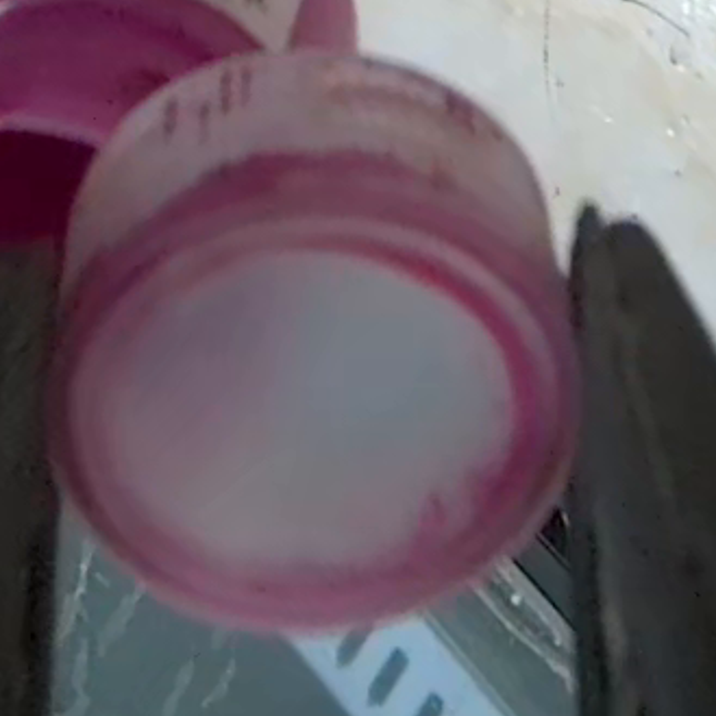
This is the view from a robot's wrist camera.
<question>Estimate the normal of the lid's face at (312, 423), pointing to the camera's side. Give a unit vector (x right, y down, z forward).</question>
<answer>(0.08, 0.68, -0.73)</answer>
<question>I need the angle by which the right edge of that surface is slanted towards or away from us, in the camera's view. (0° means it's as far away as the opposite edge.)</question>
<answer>Away by 5°.</answer>
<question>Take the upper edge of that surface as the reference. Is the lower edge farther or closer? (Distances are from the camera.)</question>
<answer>Farther.</answer>
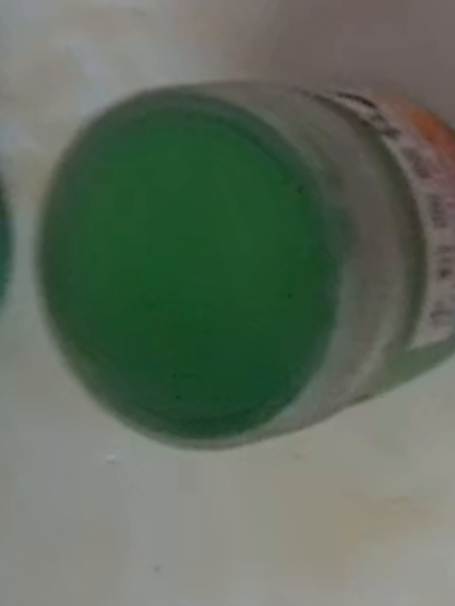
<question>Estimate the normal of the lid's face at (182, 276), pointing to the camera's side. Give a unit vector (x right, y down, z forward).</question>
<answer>(-0.57, 0.20, -0.80)</answer>
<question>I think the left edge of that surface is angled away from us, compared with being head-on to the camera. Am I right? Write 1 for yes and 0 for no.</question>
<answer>1</answer>
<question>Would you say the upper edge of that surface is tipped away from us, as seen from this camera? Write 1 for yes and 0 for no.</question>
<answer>0</answer>
